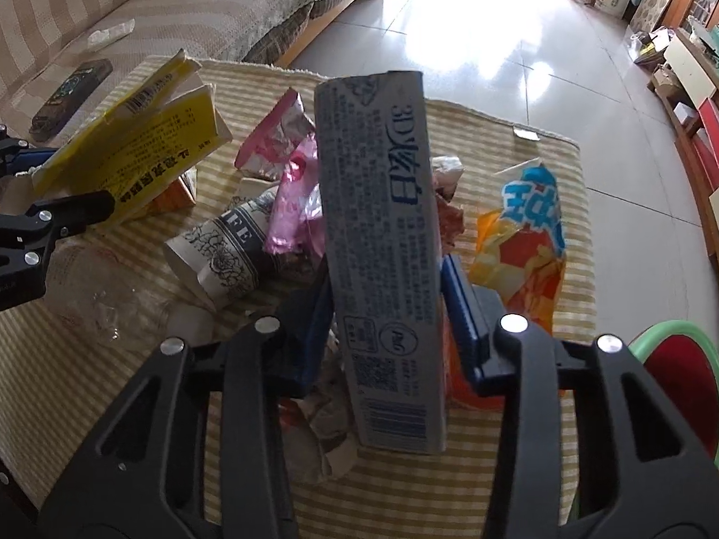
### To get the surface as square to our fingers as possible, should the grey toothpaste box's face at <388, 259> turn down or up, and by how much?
turn it down by 7°

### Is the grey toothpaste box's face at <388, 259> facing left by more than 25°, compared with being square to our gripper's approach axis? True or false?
false

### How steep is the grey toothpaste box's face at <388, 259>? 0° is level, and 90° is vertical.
48°

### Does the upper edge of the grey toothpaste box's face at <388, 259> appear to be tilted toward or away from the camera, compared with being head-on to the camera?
toward the camera

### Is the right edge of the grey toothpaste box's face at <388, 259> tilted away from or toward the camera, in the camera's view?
toward the camera

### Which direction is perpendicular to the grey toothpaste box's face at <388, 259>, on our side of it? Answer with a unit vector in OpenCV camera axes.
[-0.32, 0.39, -0.86]

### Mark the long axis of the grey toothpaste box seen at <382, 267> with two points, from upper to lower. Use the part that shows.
<364, 74> and <403, 457>

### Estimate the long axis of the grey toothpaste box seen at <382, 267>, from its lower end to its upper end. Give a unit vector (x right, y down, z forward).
[-0.11, -0.92, -0.37]

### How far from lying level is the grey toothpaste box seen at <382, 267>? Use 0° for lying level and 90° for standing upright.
43°

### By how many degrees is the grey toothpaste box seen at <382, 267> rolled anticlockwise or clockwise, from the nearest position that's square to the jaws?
anticlockwise by 5°

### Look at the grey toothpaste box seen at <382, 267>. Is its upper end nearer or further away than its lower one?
nearer

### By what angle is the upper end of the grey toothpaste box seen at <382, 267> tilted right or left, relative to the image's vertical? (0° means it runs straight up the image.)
left by 6°

